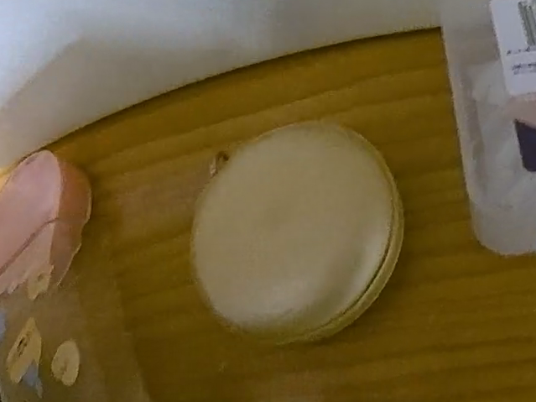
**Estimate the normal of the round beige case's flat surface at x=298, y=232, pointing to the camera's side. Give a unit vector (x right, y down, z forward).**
[-0.41, -0.31, -0.86]

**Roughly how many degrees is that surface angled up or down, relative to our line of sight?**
up by 16°

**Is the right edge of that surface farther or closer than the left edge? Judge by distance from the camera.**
closer

